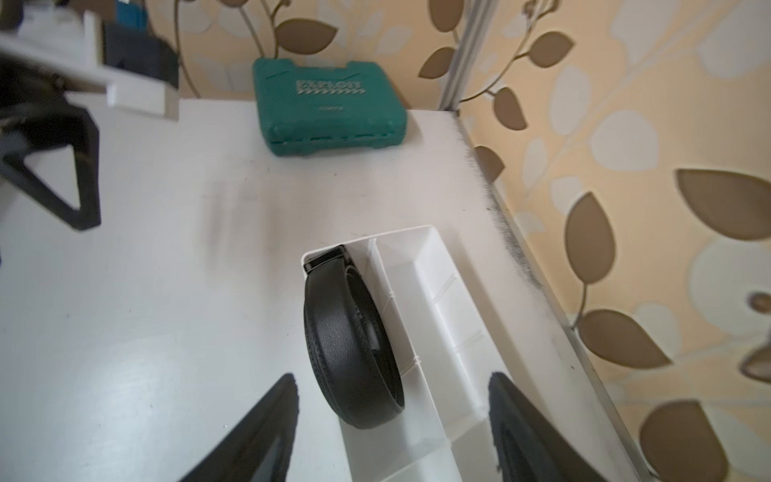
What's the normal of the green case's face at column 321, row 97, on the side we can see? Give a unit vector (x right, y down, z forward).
x=0.20, y=-0.55, z=-0.81
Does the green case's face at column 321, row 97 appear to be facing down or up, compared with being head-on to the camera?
up
